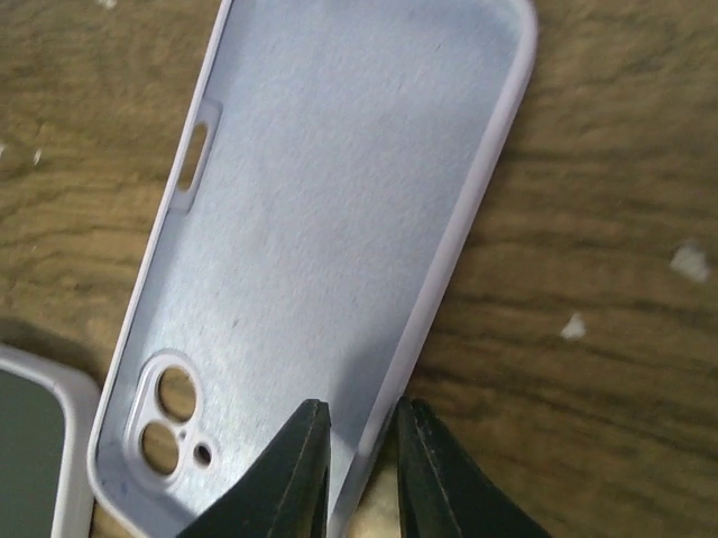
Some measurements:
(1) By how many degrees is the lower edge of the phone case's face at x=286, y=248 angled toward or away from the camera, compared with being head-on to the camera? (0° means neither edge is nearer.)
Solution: toward the camera by 4°
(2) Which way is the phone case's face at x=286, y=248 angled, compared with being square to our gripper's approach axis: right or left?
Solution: left
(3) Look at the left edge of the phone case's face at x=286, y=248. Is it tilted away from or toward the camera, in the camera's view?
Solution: away from the camera
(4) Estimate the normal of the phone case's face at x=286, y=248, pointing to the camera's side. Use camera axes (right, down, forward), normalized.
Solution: (-0.39, -0.01, -0.92)
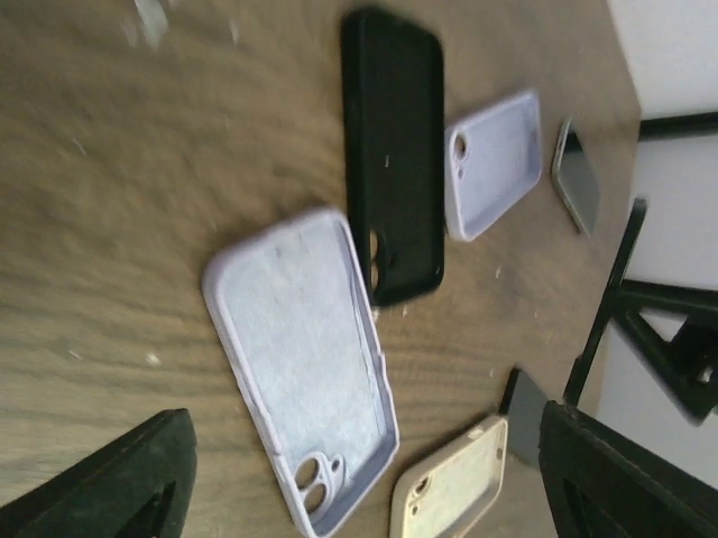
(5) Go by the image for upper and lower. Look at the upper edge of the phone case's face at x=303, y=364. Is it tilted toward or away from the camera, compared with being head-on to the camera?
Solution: toward the camera
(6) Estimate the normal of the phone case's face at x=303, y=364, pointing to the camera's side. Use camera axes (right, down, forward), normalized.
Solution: (0.76, 0.10, -0.64)
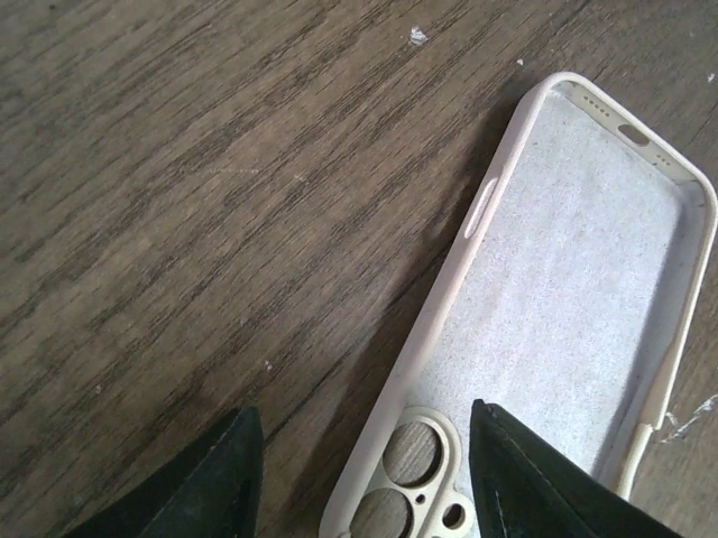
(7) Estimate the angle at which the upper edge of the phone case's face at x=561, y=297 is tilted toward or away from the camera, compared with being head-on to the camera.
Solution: away from the camera by 4°
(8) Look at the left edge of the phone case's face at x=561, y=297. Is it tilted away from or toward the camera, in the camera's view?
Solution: toward the camera
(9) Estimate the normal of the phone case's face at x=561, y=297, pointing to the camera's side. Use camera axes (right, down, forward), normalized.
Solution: (0.28, -0.10, -0.95)
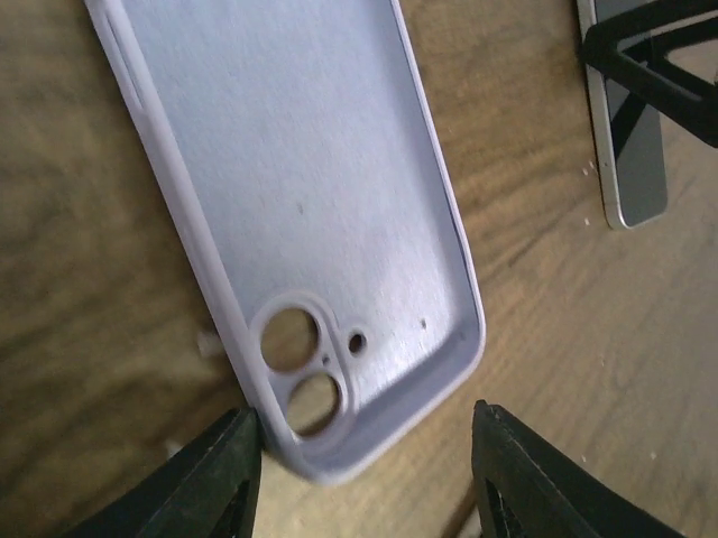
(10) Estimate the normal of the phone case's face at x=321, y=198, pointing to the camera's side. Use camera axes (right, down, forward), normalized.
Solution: (0.62, -0.03, -0.78)
